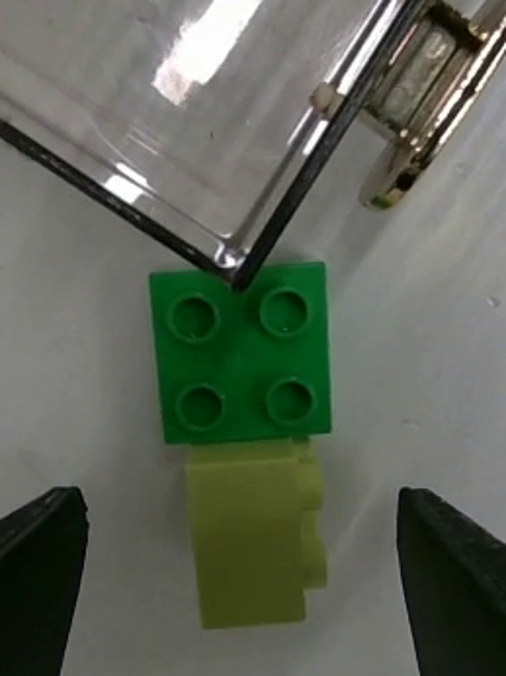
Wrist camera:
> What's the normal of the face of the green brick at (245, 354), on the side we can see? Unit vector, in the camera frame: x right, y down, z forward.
x=0.02, y=0.13, z=-0.99
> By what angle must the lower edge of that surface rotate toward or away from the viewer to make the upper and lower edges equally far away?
Turn it 9° toward the viewer.
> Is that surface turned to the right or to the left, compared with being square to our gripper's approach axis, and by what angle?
3° right.
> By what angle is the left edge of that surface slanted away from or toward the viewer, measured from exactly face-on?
1° toward.
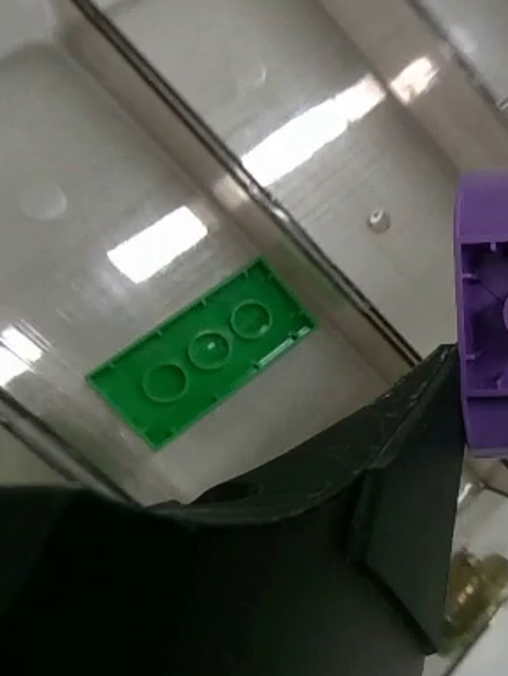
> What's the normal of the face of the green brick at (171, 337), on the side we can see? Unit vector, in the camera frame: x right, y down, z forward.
x=0.17, y=0.03, z=-0.99
